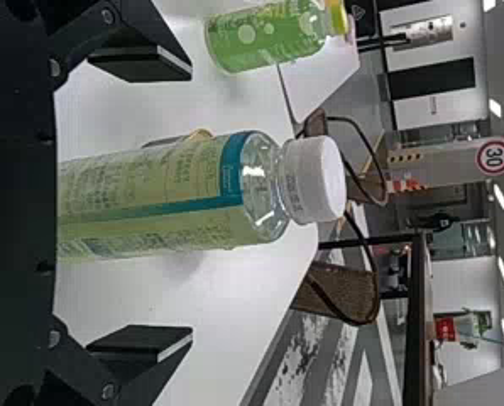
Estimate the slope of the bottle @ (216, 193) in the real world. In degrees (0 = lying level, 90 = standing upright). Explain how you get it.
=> Ends: left (50, 219); right (343, 174)
Axis, right to left (right, down, forward): x=-0.91, y=0.14, z=0.38
Up: x=0.88, y=-0.10, z=-0.47
Result: 84 degrees
